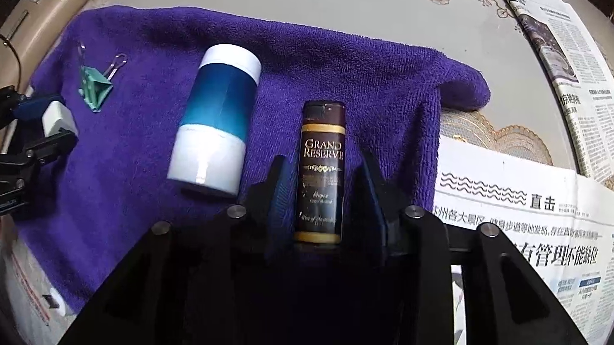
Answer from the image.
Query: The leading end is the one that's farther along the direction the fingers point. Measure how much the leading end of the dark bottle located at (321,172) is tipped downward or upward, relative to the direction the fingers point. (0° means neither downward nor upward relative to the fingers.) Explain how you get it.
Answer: Ends: upper (327,101); lower (315,243)
Axis, lower to upper (right, down, forward): x=0.10, y=-0.97, z=0.21
Fingers: x=0.06, y=-0.52, z=0.85
Result: 46 degrees up
